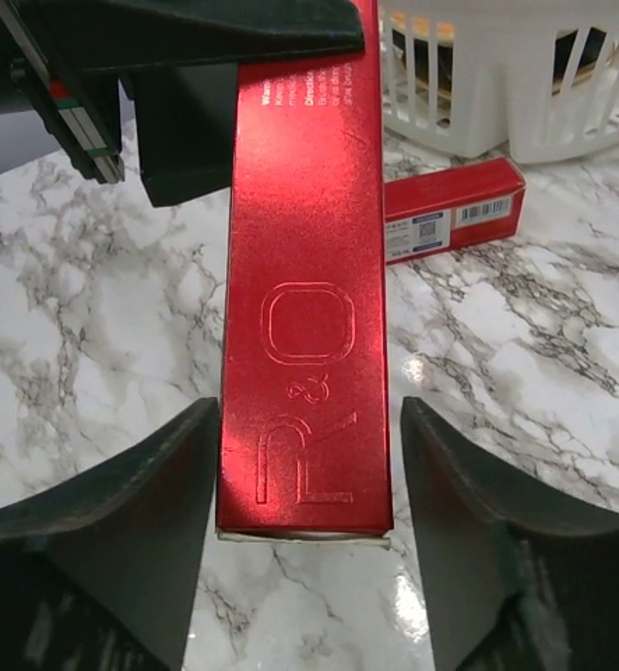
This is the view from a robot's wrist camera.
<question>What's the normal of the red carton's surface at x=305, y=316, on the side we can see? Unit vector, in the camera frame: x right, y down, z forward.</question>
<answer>(-0.06, -0.25, -0.97)</answer>
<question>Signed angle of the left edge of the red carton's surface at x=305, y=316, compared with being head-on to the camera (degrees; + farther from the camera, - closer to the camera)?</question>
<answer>4</answer>
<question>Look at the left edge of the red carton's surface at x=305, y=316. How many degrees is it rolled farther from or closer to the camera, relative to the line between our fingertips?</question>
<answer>1° farther</answer>
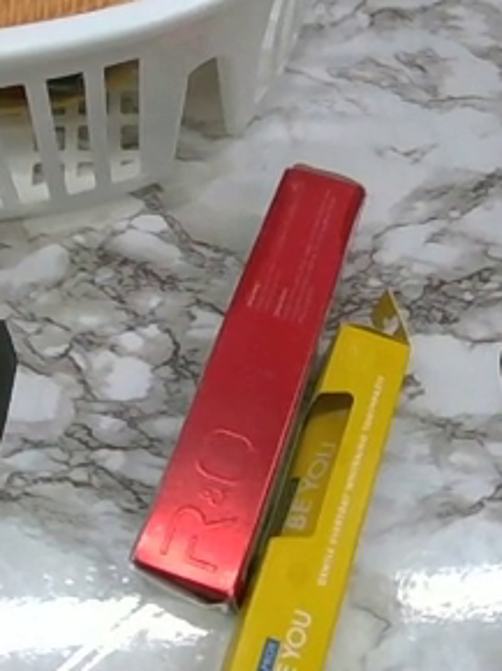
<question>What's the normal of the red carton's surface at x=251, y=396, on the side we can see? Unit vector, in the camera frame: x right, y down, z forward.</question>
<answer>(0.06, -0.35, -0.93)</answer>
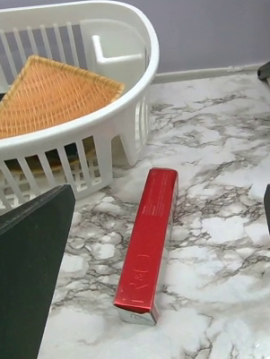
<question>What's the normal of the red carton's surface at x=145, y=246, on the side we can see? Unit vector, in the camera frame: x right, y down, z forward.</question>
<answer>(-0.08, -0.61, -0.79)</answer>
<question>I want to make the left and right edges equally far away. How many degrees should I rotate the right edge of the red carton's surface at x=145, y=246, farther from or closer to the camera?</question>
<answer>turn it 4° farther from the camera</answer>
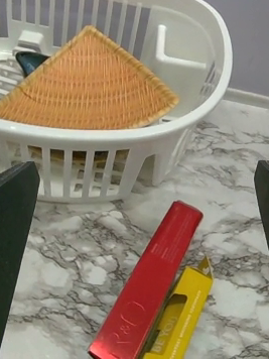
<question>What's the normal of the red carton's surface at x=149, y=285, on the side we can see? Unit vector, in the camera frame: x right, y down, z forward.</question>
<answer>(0.12, -0.57, -0.81)</answer>
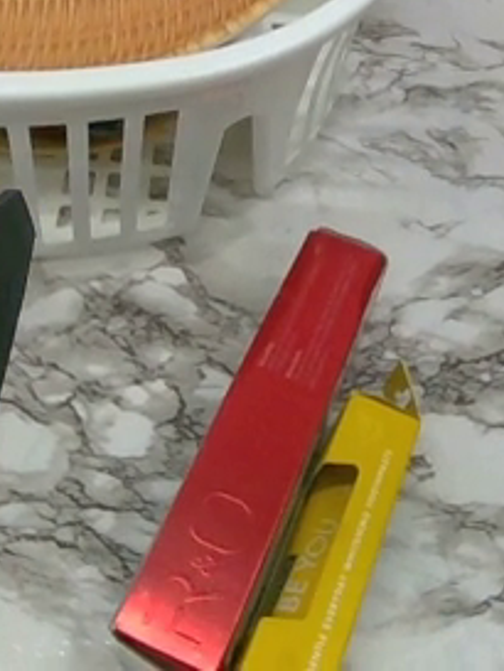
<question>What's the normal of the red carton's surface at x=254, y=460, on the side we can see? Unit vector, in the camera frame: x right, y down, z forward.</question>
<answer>(0.08, -0.43, -0.90)</answer>
